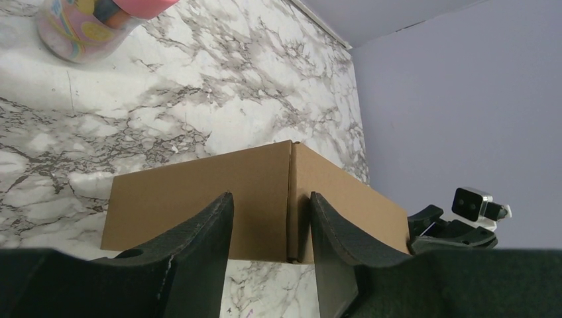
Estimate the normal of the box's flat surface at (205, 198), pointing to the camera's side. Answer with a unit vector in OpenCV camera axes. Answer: (-0.57, -0.27, -0.78)
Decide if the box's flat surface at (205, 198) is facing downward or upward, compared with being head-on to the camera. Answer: Up
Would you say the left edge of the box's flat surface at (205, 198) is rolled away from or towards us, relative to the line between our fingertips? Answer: Away
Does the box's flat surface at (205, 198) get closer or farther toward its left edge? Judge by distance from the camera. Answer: Farther
